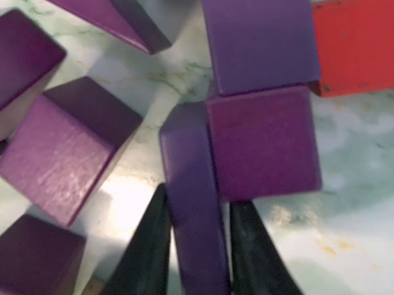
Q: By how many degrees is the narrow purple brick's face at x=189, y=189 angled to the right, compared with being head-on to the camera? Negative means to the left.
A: -6
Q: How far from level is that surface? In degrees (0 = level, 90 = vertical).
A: 1°.
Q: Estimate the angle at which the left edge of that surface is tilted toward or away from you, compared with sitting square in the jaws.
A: 4° away.
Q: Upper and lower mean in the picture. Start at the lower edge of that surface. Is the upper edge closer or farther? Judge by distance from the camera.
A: Closer.
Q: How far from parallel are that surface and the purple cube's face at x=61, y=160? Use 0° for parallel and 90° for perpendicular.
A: 4°.
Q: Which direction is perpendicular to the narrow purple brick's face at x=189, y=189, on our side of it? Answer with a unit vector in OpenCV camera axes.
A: x=-0.07, y=0.38, z=-0.92
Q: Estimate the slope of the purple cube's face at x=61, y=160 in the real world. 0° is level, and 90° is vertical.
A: 3°.
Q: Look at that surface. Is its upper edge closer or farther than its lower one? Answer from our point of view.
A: Closer.
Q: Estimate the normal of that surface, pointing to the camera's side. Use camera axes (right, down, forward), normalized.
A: x=-0.01, y=0.35, z=-0.94
